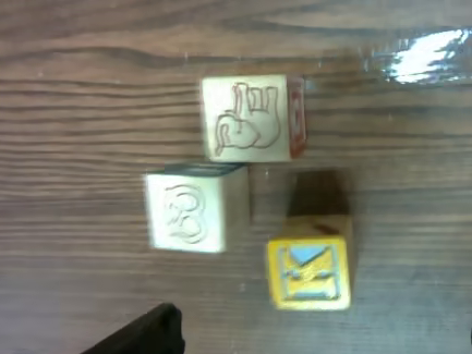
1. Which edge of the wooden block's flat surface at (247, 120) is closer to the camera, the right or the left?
right
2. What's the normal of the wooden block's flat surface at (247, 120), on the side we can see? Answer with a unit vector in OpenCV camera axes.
x=-0.36, y=0.22, z=-0.91
